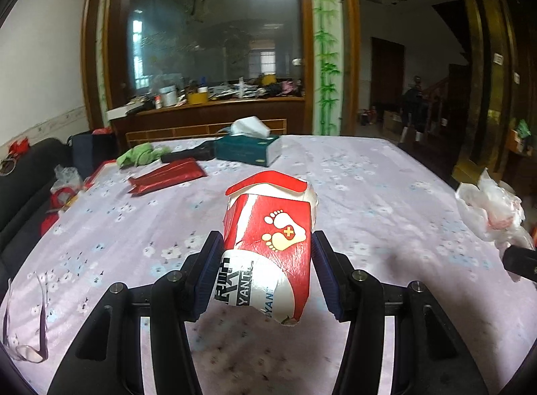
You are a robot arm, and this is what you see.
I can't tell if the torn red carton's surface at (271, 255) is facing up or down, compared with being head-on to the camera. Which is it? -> up
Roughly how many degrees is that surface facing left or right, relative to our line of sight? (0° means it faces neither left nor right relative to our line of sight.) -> right by 8°
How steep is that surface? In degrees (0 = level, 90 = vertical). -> 30°
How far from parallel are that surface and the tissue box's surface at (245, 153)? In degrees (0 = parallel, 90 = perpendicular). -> 62°
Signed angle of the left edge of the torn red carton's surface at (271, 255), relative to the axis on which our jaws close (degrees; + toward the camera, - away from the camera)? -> 6
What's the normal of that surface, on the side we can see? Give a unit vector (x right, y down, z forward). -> [0.12, -0.44, -0.89]
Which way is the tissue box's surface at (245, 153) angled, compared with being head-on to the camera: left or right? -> left
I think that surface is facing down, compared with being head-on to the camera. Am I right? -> yes
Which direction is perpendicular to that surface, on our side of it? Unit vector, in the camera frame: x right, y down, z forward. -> [-0.40, 0.45, -0.80]
